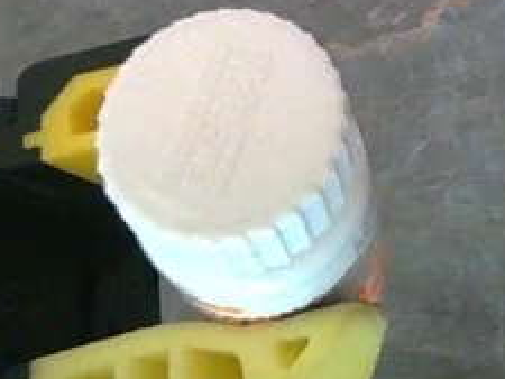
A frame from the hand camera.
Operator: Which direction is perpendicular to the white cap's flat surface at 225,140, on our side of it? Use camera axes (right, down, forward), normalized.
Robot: (-0.17, -0.33, -0.93)
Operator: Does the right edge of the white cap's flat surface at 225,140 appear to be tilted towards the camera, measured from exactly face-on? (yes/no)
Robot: Yes
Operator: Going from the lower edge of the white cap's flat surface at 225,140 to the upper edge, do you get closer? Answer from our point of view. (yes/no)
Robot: No
